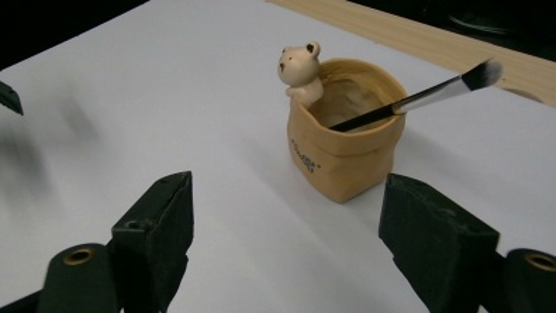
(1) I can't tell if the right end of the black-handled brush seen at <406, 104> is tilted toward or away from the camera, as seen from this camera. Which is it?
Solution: toward
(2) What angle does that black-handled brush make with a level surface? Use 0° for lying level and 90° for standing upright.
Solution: 45°
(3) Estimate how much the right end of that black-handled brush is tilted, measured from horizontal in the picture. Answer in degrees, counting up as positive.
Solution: 20
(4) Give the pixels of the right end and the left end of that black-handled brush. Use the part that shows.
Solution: <502, 70> and <331, 131>
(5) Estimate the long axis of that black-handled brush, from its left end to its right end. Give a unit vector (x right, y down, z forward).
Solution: x=0.45, y=-0.14, z=-0.88
